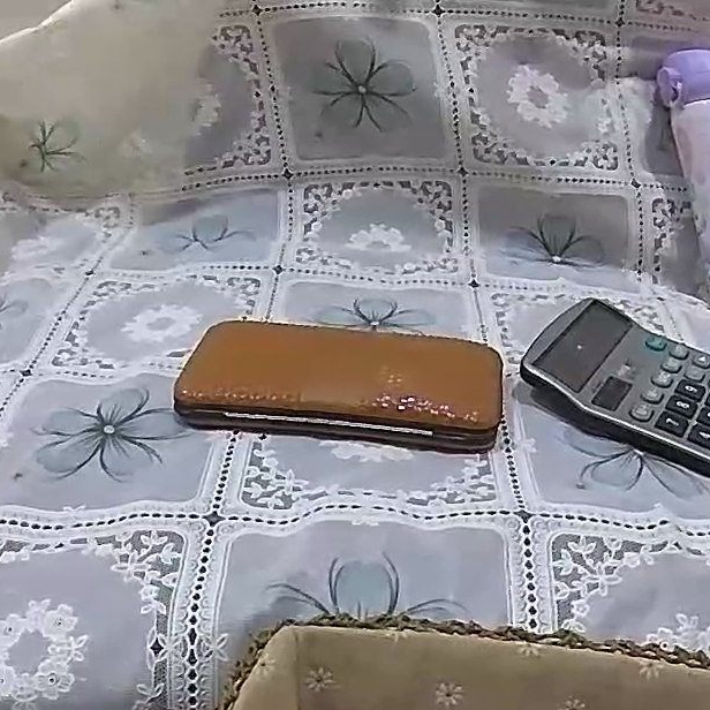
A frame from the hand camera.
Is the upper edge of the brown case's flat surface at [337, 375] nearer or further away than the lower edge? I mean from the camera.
further away
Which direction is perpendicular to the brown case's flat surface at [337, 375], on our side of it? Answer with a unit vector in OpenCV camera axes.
(0.01, -0.85, -0.52)
